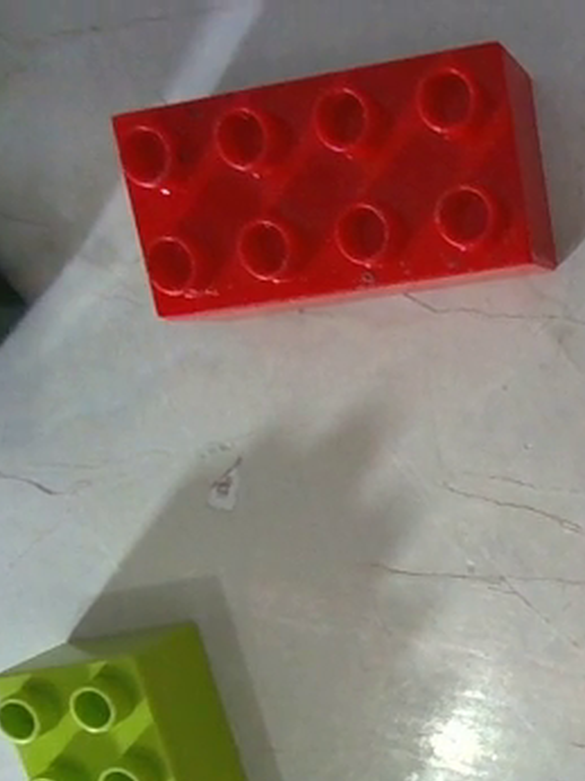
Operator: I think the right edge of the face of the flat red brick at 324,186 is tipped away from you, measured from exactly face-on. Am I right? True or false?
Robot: false
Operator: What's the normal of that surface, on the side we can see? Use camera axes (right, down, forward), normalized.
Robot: (-0.45, 0.08, -0.89)
